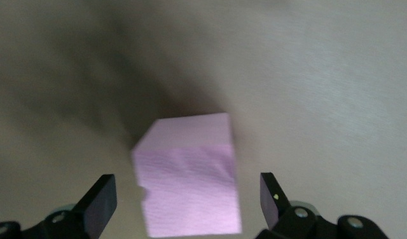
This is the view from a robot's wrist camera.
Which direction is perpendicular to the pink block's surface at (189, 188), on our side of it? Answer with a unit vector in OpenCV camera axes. [-0.08, 0.29, -0.96]
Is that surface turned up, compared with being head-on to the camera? No
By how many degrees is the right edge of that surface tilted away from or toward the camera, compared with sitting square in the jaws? 5 degrees toward
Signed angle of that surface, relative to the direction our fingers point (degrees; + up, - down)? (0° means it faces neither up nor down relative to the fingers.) -3
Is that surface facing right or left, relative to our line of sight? Left
